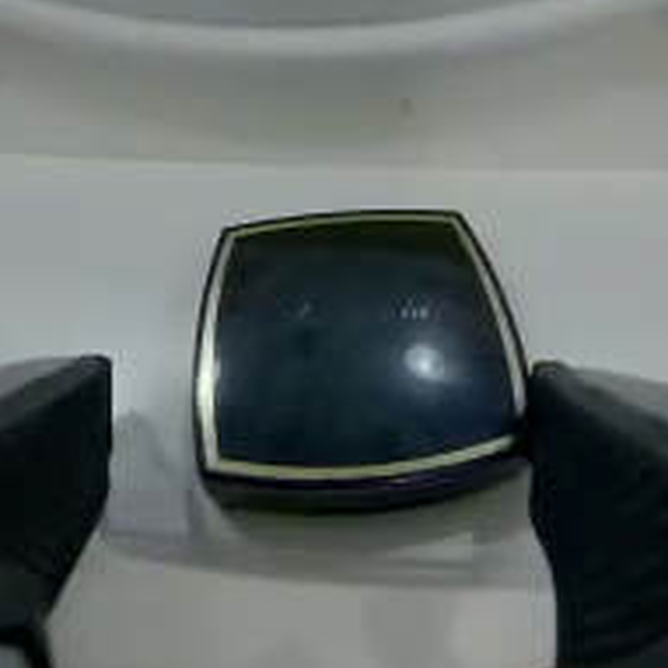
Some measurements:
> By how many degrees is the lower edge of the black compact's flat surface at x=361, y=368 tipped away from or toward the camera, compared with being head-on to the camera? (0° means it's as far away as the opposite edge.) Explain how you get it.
Normal (right, down, forward): [-0.03, -0.42, -0.91]
Result: toward by 21°
